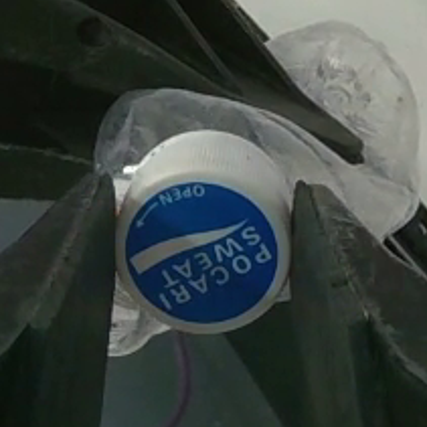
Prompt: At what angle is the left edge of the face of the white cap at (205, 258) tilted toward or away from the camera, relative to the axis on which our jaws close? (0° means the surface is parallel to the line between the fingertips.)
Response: 2 degrees away

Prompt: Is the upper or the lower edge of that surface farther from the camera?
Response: lower

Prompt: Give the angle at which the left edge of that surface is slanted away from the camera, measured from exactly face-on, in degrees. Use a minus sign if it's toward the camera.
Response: 4

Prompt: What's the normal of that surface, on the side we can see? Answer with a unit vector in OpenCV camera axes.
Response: x=-0.05, y=0.47, z=-0.88

